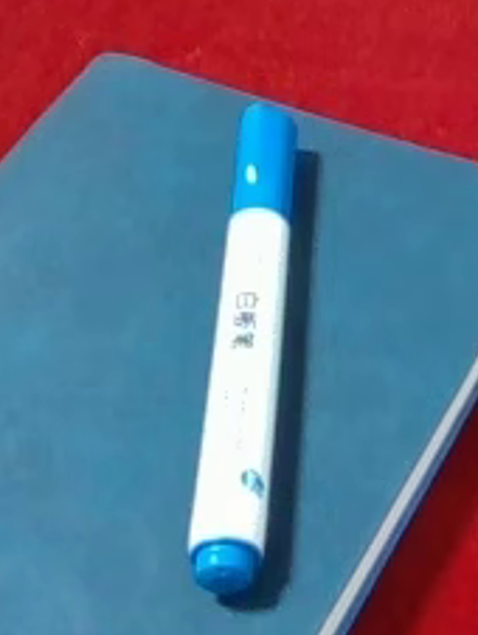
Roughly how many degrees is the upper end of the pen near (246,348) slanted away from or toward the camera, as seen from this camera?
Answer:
Away from the camera by 39 degrees
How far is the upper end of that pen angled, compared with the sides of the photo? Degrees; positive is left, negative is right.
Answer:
-5
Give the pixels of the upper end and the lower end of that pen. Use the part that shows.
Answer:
(269,105) and (223,594)
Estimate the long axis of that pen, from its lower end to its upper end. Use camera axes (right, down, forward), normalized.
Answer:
x=0.08, y=-0.77, z=0.63
